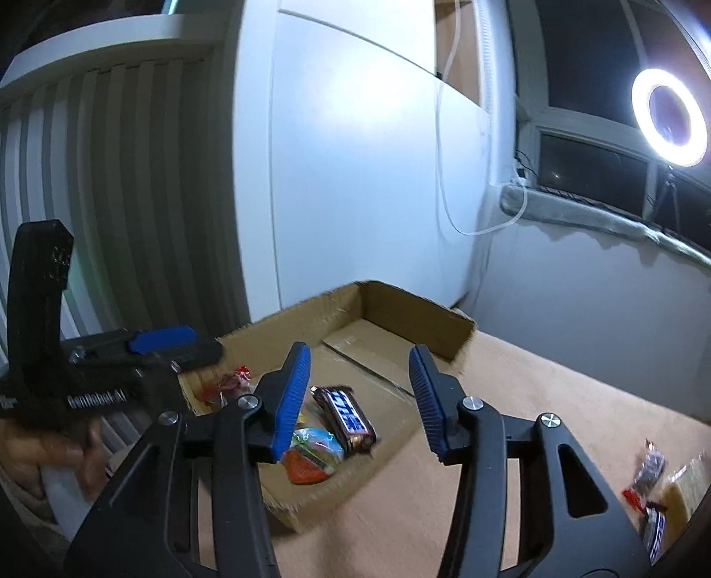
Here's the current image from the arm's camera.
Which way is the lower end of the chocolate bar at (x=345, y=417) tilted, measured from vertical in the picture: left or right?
Right.
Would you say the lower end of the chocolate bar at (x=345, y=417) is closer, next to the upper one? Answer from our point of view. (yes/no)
Yes.
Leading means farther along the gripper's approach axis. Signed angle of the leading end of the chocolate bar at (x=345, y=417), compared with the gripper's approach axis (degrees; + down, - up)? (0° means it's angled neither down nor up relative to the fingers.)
-8
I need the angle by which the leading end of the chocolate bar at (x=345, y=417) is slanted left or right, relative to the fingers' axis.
Left by 25 degrees.
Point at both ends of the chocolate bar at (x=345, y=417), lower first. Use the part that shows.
(x=367, y=453) and (x=325, y=380)
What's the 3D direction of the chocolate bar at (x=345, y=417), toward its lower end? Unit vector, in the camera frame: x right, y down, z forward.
[0.42, 0.38, -0.82]
